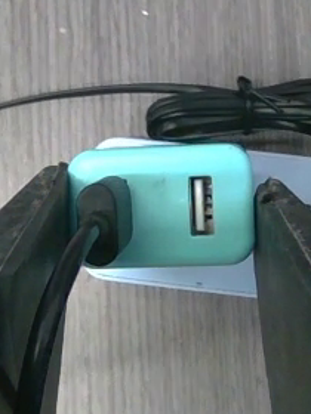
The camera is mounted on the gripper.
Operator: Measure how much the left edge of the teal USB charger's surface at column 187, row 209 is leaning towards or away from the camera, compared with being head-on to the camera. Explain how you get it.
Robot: Normal (right, down, forward): [-0.08, 0.05, -1.00]
Result: away from the camera by 2°
